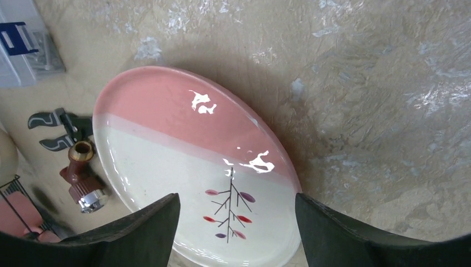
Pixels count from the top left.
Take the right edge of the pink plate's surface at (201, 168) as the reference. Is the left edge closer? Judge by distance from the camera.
no

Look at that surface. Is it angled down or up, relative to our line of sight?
down

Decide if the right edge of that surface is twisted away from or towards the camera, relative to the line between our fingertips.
towards

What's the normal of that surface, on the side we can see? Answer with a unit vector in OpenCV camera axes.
x=-0.46, y=0.45, z=-0.77

